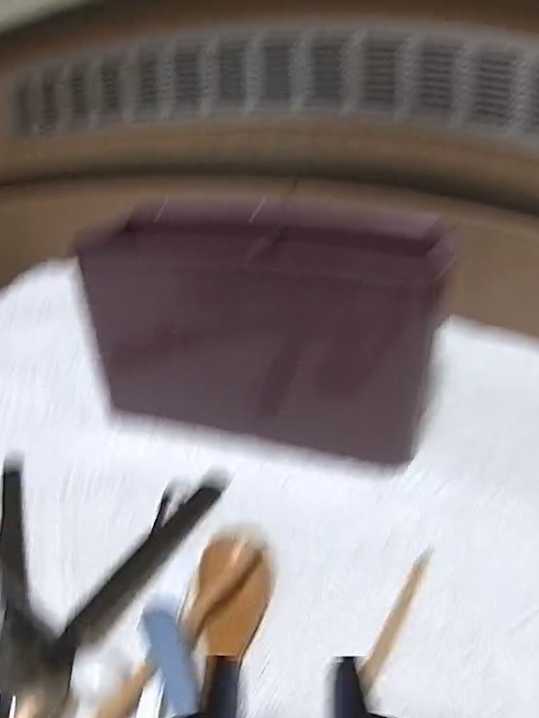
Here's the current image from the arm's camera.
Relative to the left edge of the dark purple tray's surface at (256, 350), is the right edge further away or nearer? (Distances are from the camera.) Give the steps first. Normal (right, down, forward): (-0.36, 0.47, -0.81)
Result: nearer
